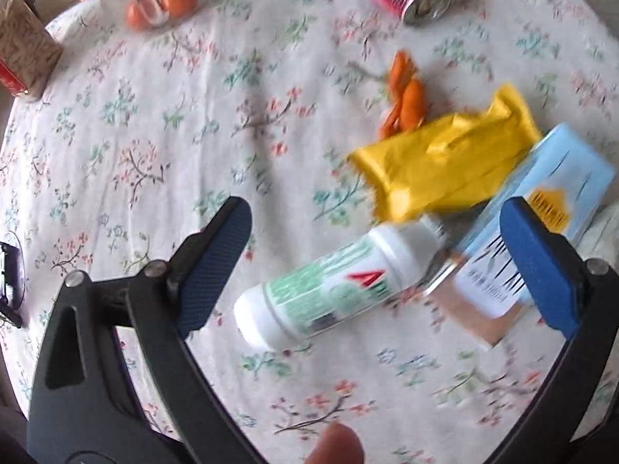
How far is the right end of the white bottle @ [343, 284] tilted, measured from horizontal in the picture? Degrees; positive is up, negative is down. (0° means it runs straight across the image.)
27

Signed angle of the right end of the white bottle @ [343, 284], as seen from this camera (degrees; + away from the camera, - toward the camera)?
0

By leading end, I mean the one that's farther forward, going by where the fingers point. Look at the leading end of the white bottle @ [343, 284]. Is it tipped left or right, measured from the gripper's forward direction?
right

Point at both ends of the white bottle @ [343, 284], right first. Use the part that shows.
[441, 228] and [239, 329]

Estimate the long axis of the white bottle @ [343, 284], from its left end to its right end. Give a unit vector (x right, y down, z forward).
x=0.90, y=-0.44, z=-0.01

